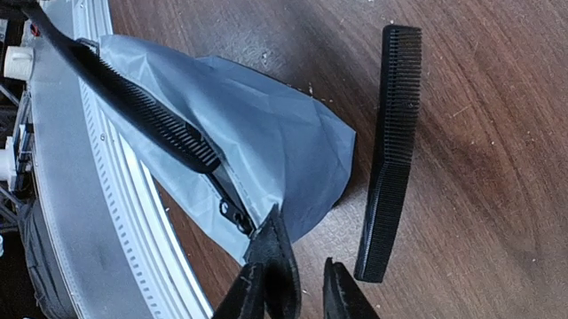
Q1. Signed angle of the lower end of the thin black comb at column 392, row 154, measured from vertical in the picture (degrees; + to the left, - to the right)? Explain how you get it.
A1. Ends: lower column 368, row 281; upper column 402, row 25
Result: 8

